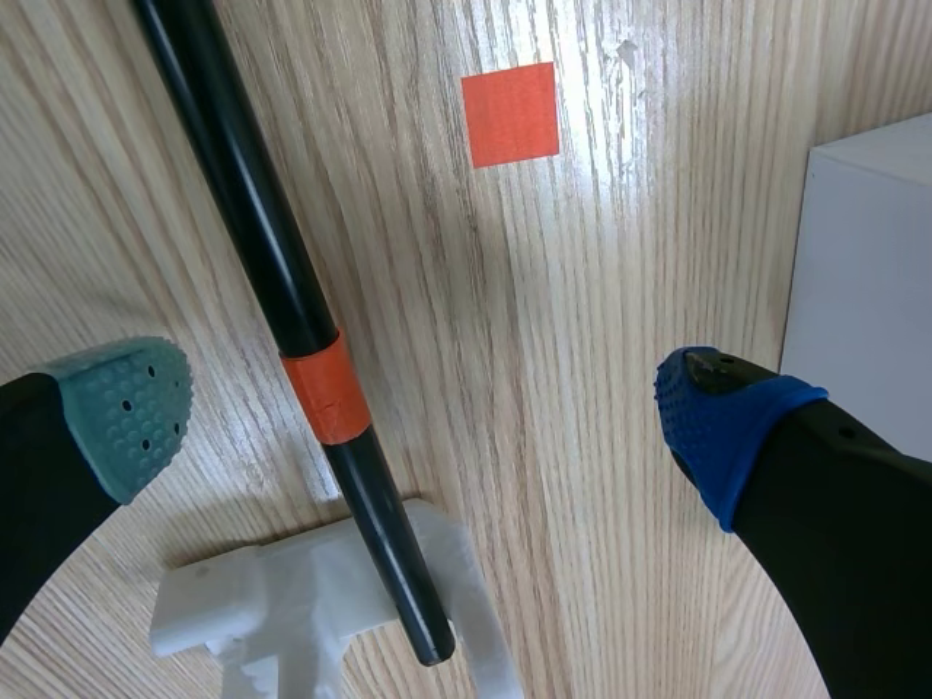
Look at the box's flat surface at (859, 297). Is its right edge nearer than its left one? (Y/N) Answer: Y
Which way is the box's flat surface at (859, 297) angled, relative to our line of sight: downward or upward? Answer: Down.
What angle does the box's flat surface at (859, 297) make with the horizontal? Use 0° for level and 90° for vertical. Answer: 85°.
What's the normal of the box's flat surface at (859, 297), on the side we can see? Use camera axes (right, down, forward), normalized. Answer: [-0.96, 0.26, -0.01]
